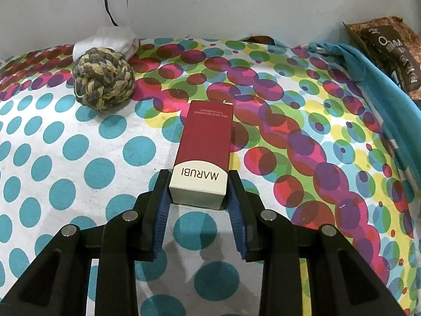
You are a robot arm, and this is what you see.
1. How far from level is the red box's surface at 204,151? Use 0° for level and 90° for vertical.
1°
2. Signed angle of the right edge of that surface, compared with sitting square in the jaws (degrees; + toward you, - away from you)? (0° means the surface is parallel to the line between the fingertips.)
1
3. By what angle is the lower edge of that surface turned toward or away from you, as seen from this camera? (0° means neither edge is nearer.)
30° toward
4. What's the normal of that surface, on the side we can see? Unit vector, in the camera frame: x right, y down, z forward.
x=0.04, y=-0.48, z=-0.88
